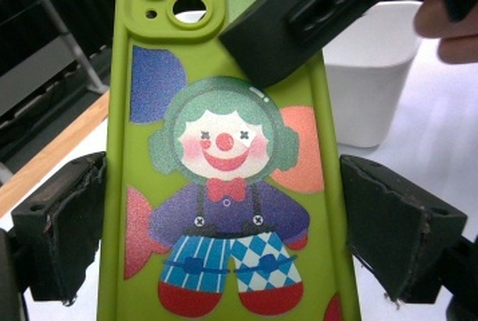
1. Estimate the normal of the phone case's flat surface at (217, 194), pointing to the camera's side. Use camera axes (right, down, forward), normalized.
[0.16, -0.22, -0.96]
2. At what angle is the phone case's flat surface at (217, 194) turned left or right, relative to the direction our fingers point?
1° right
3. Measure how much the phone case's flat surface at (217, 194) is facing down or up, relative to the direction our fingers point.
30° up
